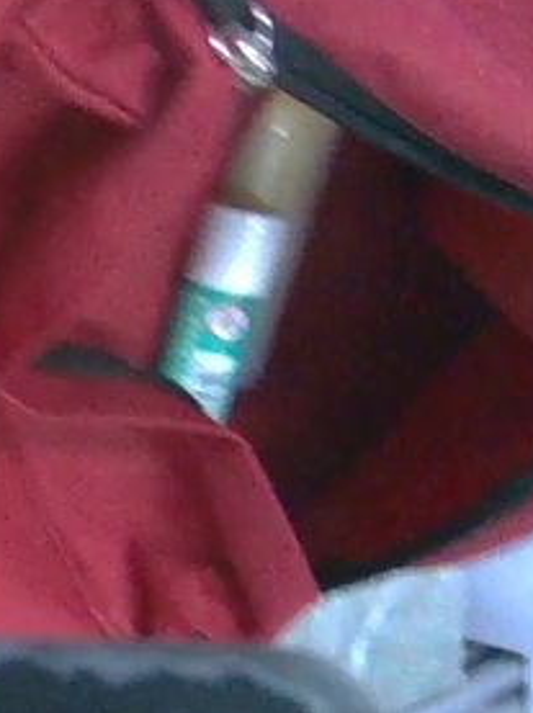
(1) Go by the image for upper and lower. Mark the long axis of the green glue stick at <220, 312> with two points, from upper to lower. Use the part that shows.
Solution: <253, 211> and <187, 411>
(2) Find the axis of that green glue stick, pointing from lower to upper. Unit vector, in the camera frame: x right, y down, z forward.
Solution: [0.29, -0.94, -0.16]
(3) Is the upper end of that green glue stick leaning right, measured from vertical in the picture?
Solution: Yes
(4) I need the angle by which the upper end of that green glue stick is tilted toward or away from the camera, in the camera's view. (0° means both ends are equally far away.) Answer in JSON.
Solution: {"direction": "toward", "degrees": 8}
